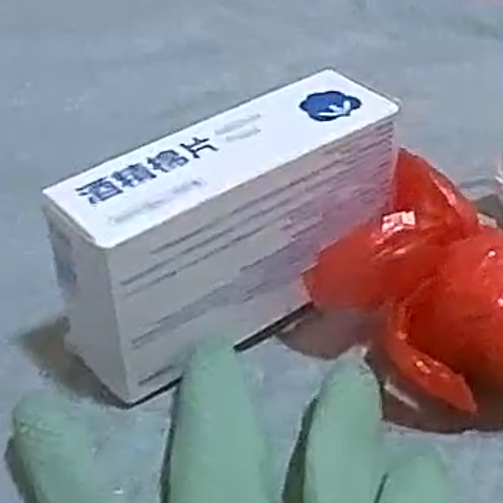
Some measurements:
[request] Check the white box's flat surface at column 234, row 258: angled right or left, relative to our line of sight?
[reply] right
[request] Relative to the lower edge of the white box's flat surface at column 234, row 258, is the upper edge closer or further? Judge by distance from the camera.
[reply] closer
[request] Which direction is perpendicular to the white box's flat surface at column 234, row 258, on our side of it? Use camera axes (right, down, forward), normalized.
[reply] (0.62, 0.45, -0.65)
